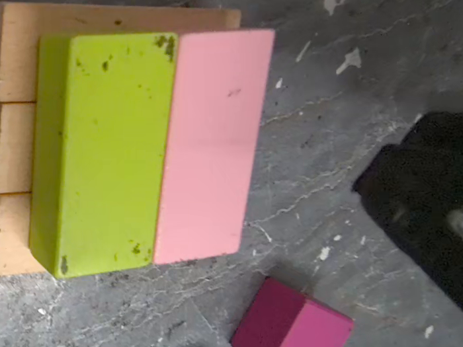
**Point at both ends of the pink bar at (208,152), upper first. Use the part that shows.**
(230,28) and (186,273)

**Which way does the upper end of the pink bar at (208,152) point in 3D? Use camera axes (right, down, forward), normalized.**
[0.18, -0.95, -0.26]

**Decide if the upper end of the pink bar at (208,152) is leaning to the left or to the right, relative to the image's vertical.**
Right

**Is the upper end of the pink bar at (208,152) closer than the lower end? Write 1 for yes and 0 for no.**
1

